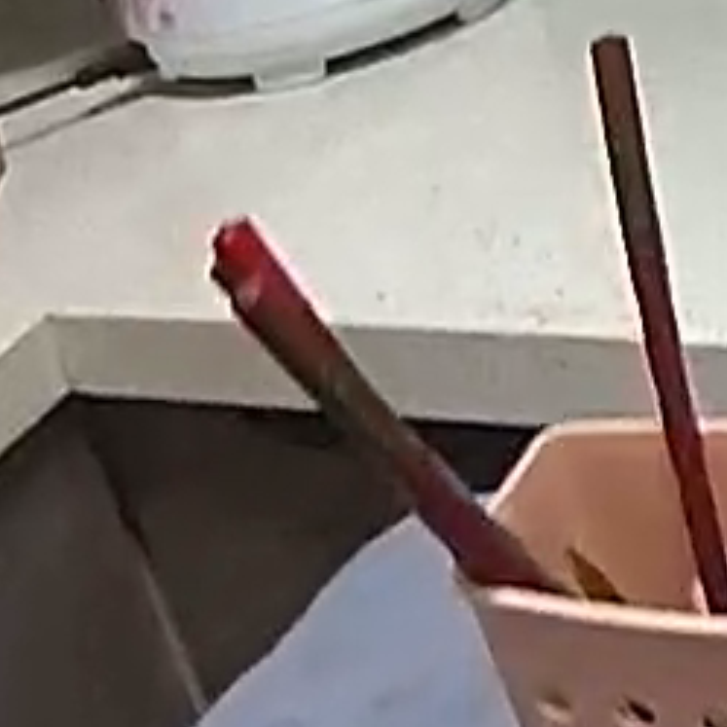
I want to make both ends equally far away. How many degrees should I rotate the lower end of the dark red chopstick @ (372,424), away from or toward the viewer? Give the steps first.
Ends: lower (539,608); upper (213,235)
Axis, upper to lower (right, down, forward): [0.61, 0.68, 0.39]
Result: Turn it toward the viewer by 25 deg
